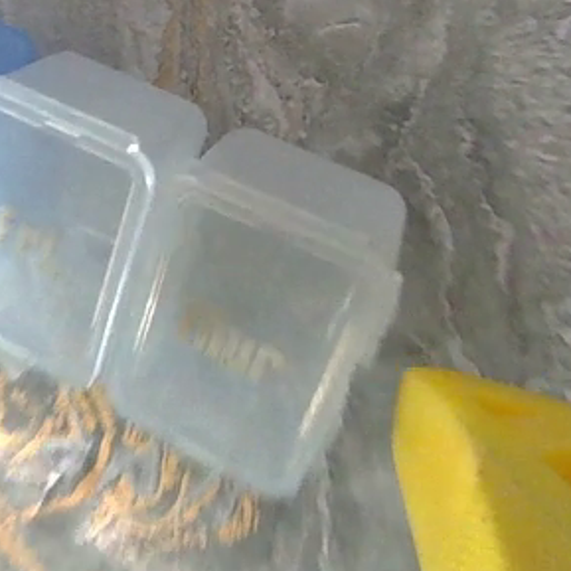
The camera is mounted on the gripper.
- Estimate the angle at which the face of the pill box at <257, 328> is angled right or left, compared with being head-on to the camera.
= 11 degrees left
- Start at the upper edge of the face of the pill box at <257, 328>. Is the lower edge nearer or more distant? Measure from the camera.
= more distant
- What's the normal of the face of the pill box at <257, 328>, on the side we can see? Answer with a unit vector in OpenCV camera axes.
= [-0.15, 0.22, -0.96]
